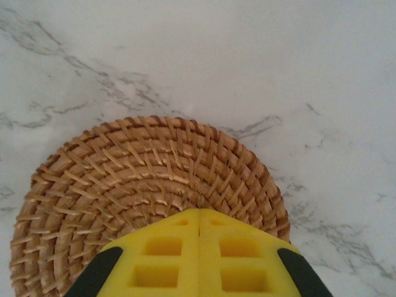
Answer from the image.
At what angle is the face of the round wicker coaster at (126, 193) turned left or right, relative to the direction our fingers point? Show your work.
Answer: Normal (right, down, forward): [0.10, 0.04, -0.99]
Fingers: [0.02, -0.50, 0.87]
Result: right by 7 degrees
